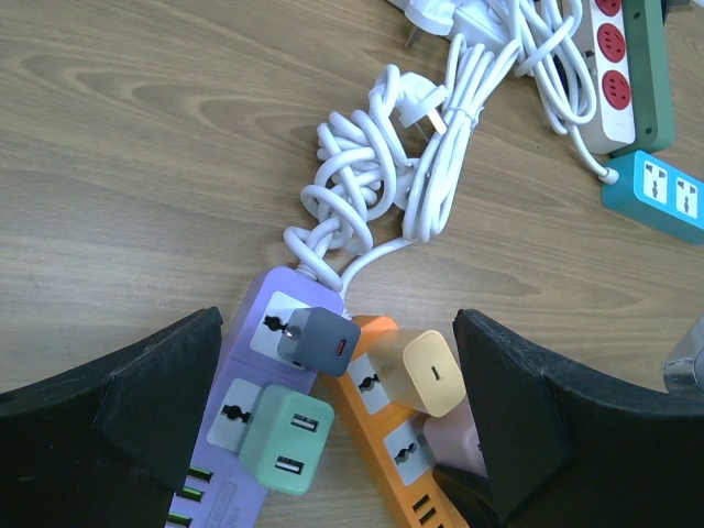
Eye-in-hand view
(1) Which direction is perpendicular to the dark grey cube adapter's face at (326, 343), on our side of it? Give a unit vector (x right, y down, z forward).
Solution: [0.39, 0.17, -0.91]
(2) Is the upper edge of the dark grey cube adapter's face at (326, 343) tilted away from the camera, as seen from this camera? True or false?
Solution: false
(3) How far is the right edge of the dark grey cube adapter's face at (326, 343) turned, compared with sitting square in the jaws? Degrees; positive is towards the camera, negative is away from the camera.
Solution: -23
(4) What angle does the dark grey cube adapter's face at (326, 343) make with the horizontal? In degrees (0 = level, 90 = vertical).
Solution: 17 degrees
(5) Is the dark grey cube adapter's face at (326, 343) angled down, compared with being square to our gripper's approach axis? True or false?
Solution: false
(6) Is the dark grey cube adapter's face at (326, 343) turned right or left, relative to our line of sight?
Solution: right
